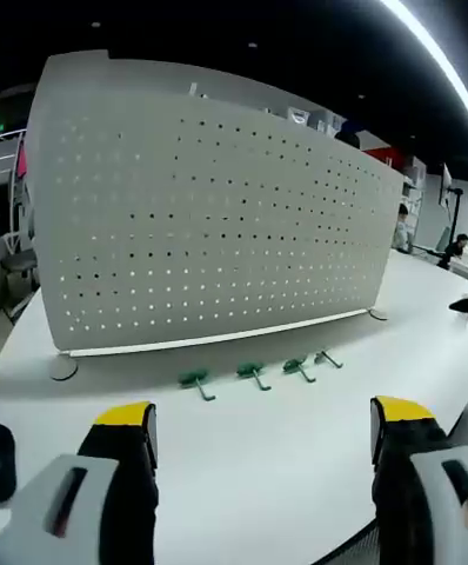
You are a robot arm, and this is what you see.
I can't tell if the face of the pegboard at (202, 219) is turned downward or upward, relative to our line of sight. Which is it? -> Down
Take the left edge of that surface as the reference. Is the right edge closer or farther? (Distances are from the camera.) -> Farther
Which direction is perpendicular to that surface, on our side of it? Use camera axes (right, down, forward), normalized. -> (0.40, 0.36, -0.84)
